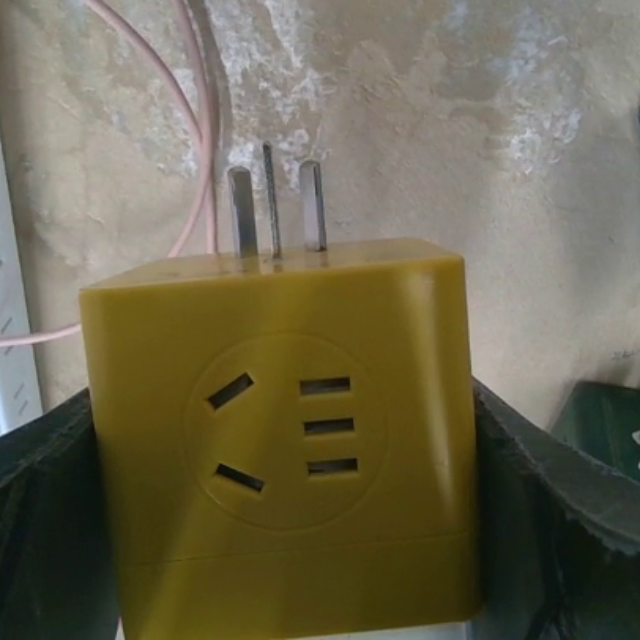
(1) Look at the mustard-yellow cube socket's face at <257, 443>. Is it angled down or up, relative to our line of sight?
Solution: down
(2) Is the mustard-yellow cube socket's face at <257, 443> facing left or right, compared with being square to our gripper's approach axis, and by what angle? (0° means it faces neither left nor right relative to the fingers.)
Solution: right by 2 degrees
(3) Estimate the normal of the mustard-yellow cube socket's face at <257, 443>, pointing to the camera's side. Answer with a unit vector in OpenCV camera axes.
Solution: [0.01, 0.17, -0.99]
